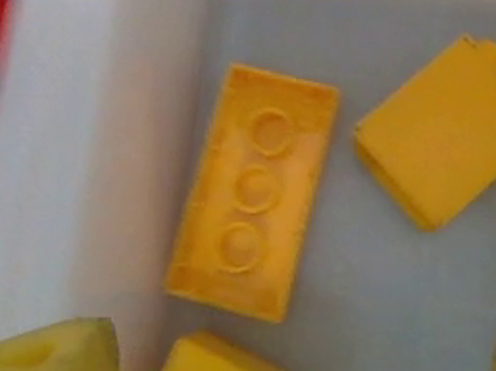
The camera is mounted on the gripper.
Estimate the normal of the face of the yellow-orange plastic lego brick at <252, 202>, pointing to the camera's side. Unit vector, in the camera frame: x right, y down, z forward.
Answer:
[-0.19, -0.15, -0.97]
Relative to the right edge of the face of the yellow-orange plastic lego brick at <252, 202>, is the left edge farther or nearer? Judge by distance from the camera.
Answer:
farther
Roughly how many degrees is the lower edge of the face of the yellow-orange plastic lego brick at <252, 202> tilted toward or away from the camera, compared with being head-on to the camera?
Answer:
toward by 8°
